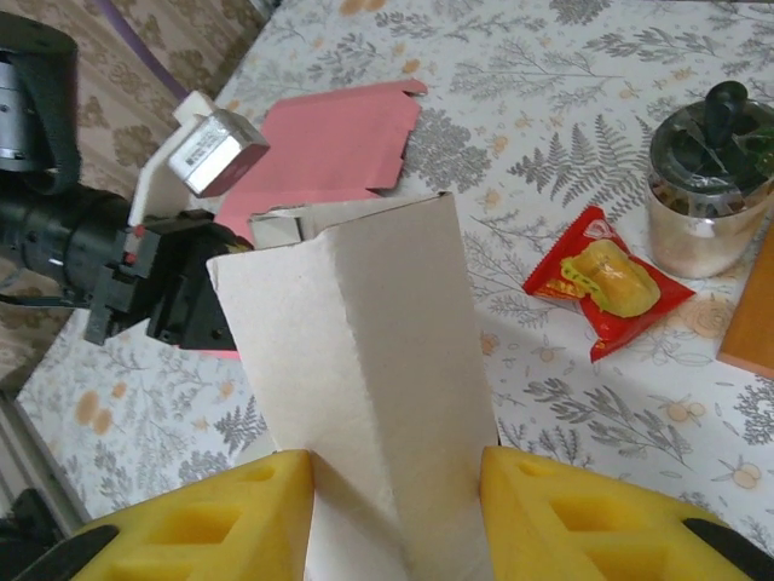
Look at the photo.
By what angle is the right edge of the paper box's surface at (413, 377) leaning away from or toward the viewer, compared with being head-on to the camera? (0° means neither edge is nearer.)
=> away by 46°
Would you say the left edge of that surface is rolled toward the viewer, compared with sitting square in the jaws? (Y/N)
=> Y
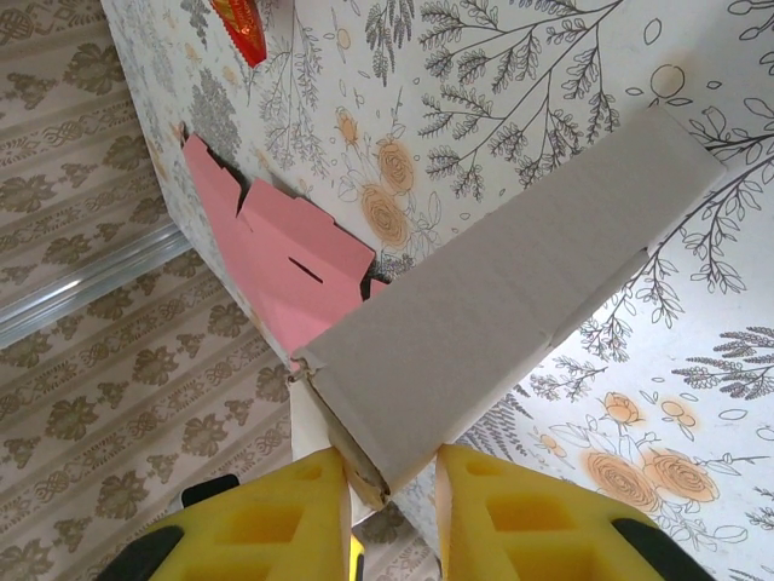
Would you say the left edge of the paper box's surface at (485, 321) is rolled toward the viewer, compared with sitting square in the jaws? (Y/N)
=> Y
